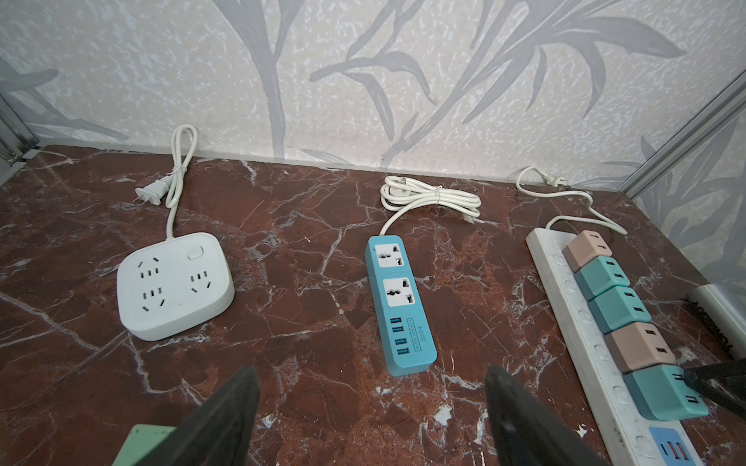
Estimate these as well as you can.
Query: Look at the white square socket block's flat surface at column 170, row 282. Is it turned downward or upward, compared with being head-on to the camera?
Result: Up
